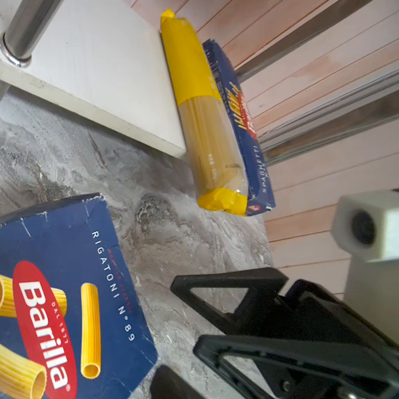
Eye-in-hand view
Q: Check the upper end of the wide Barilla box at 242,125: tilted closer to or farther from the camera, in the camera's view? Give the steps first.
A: Ends: upper 212,36; lower 270,211
Axis, lower to upper (right, down, forward): x=-0.24, y=-0.92, z=0.29
Result: farther from the camera
